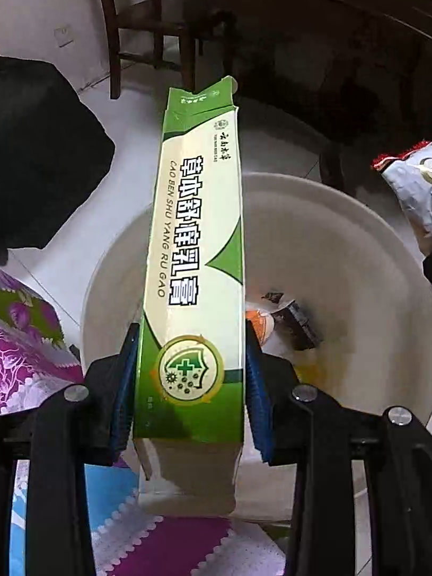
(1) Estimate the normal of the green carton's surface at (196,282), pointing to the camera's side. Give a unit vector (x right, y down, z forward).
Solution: x=-0.08, y=-0.33, z=-0.94
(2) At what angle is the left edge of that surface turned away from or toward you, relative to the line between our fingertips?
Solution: Away by 9 degrees.
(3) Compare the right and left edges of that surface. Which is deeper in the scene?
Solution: Left.
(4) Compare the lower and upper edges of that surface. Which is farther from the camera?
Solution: Upper.
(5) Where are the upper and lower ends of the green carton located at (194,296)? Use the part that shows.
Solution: (200,75) and (187,514)
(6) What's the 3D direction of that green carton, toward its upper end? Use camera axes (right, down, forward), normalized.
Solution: x=0.00, y=-0.95, z=0.32
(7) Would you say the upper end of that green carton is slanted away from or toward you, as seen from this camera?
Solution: Away.
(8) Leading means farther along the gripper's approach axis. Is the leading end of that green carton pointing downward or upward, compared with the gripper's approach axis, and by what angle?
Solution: Up by 49 degrees.
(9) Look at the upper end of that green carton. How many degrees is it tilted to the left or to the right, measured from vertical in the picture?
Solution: Right by 2 degrees.
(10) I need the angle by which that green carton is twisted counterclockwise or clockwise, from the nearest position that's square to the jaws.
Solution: CW by 2 degrees.
